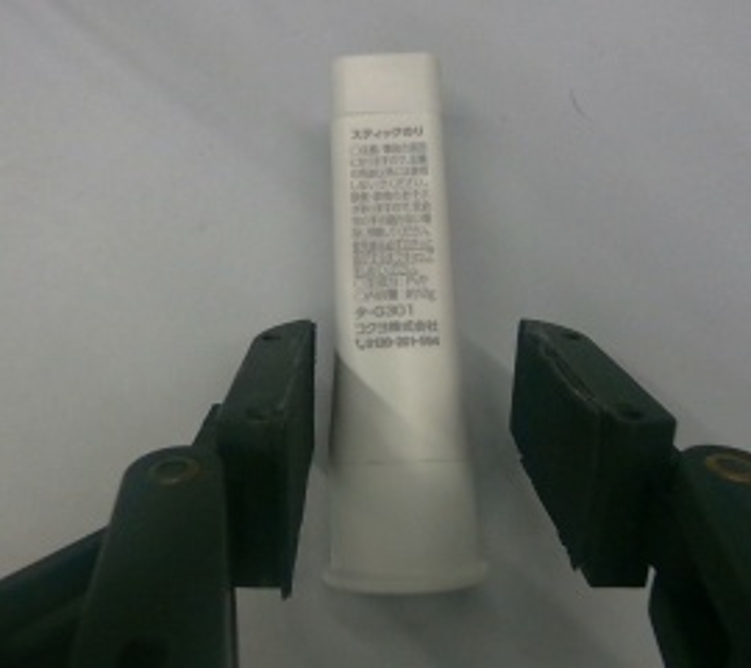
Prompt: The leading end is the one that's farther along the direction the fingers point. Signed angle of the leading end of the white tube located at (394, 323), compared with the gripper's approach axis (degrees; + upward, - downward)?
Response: 61

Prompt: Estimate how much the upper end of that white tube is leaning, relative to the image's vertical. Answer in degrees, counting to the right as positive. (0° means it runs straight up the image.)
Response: -3

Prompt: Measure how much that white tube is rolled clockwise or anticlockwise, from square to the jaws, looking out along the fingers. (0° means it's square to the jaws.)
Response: anticlockwise by 3 degrees

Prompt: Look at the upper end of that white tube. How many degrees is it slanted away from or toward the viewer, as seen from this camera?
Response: away by 14 degrees

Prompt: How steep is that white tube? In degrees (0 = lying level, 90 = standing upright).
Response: 1 degree

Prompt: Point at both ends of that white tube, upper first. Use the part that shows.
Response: (378, 54) and (409, 590)

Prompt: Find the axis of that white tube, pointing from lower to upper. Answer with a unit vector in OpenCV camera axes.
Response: x=-0.05, y=-0.98, z=0.19

